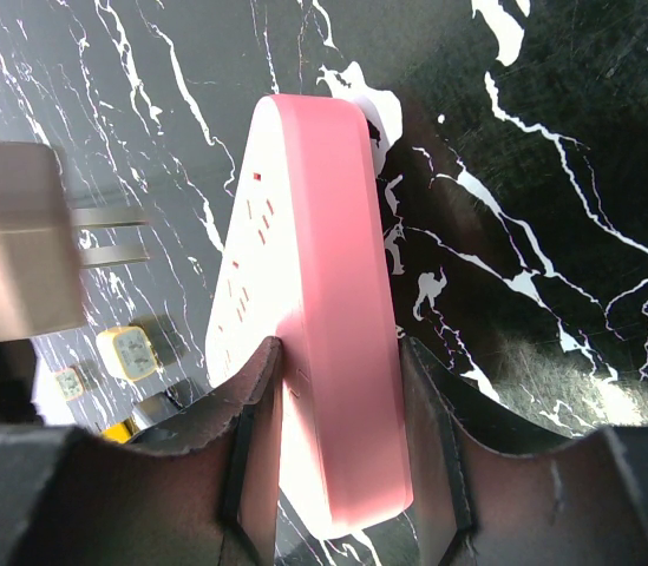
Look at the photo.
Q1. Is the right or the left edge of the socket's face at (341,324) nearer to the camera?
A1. the left edge

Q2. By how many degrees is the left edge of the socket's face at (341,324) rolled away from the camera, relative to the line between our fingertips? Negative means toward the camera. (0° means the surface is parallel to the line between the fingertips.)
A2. -15

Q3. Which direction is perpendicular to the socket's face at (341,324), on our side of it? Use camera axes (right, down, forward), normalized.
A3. x=0.20, y=-0.04, z=-0.98

